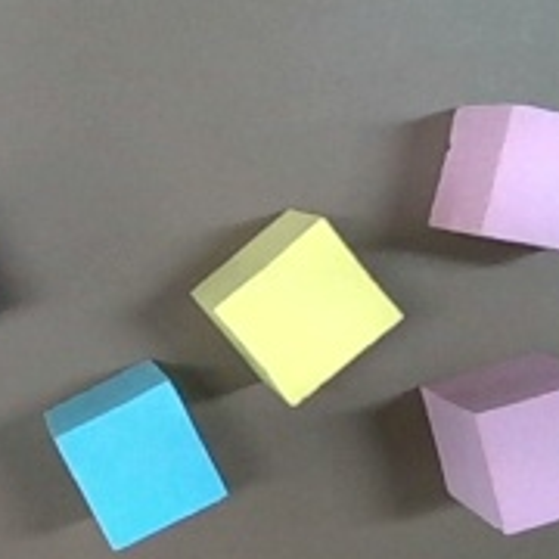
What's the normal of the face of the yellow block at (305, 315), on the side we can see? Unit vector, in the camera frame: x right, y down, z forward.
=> [0.24, 0.11, -0.96]
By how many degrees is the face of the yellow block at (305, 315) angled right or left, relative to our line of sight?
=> Right by 15 deg.
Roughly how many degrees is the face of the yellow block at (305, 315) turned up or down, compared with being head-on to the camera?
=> Down by 8 deg.
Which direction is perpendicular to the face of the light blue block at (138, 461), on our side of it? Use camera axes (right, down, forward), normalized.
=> [0.27, 0.10, -0.96]
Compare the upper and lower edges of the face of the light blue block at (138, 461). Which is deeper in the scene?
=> The lower edge.
